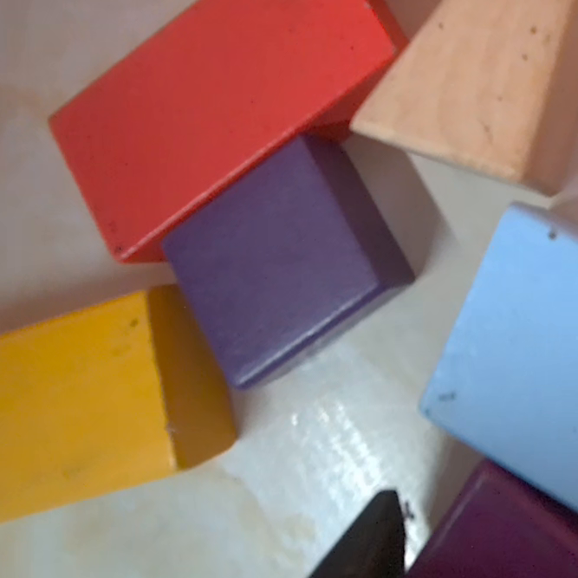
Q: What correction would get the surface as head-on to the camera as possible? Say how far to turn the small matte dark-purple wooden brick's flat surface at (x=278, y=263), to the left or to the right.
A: Turn it 34 deg right.
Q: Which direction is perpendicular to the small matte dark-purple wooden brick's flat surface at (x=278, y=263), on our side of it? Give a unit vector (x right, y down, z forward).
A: [-0.54, 0.06, -0.84]
